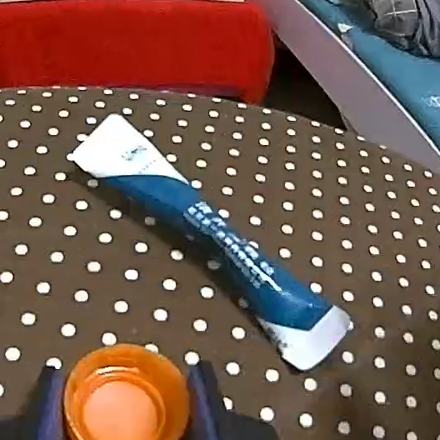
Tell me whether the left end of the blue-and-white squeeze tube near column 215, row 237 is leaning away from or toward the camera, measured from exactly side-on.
Away.
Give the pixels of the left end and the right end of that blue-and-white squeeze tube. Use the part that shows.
column 94, row 127 and column 332, row 350
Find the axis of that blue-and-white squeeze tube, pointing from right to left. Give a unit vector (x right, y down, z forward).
(-0.71, -0.65, 0.27)
